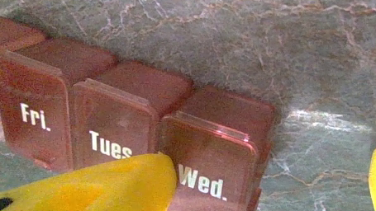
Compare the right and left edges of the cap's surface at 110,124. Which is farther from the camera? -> The left edge
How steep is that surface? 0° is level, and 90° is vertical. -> 2 degrees
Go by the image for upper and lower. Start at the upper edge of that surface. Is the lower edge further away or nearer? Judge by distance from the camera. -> Further away
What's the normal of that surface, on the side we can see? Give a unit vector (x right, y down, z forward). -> [-0.46, 0.47, -0.76]
